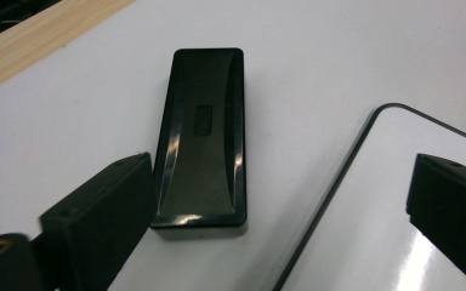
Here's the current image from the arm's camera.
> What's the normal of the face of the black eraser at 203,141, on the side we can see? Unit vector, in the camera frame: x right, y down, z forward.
[-0.05, -0.47, -0.88]
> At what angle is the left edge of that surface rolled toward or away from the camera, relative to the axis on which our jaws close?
toward the camera by 1°
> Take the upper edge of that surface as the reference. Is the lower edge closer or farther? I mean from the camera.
closer
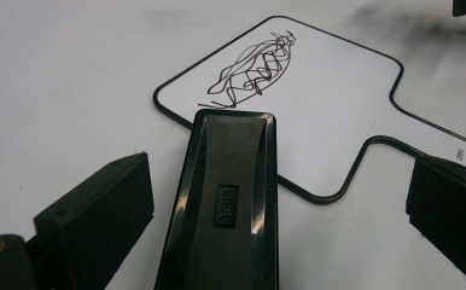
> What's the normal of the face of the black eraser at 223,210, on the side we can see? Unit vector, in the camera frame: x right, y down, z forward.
[0.01, -0.63, -0.78]
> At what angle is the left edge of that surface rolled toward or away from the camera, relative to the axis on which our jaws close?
toward the camera by 5°
